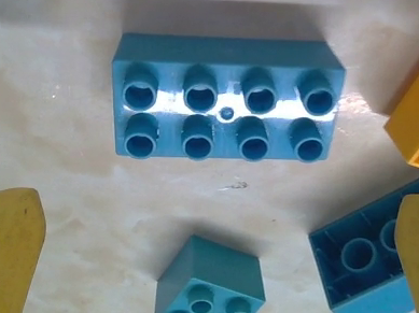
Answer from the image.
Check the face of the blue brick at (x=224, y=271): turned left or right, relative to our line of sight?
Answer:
right
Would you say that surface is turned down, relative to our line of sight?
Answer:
no
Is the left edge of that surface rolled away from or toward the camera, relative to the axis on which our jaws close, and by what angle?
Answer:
toward by 29 degrees
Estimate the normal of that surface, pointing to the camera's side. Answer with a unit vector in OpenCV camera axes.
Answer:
x=0.48, y=-0.69, z=-0.54
